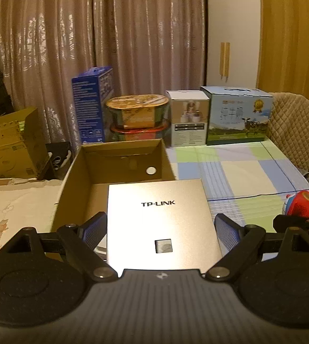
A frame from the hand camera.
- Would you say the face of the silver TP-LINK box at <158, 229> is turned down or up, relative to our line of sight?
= Up.
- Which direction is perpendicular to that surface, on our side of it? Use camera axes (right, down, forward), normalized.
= [-0.02, -0.69, -0.73]
